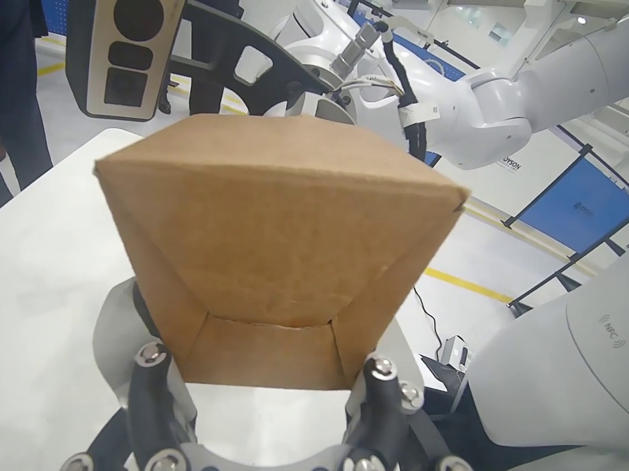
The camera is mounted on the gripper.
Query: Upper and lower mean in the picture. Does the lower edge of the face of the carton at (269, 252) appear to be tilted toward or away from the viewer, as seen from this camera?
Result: Away.
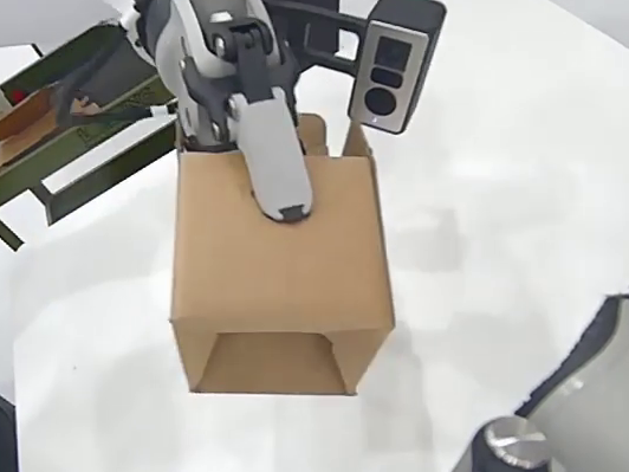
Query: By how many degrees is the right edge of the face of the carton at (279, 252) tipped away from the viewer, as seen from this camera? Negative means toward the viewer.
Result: 6
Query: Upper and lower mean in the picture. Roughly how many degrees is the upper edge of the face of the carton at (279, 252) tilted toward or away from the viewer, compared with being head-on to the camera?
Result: 28 deg away.
